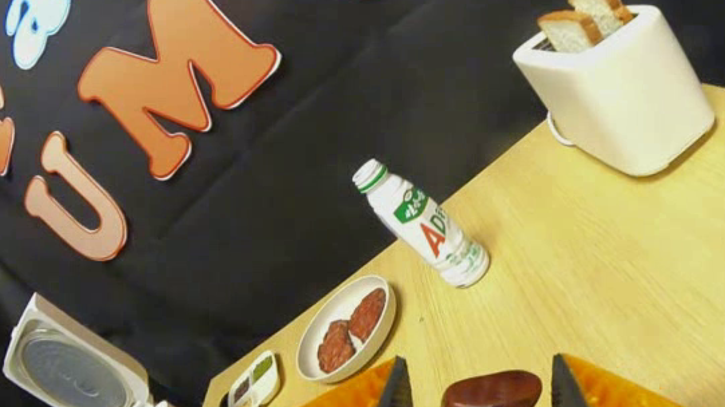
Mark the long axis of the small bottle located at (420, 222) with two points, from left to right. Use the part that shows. (361, 166) and (481, 276)
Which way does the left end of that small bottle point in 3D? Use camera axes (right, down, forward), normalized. [-0.69, -0.72, -0.13]
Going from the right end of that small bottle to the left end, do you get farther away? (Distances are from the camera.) nope
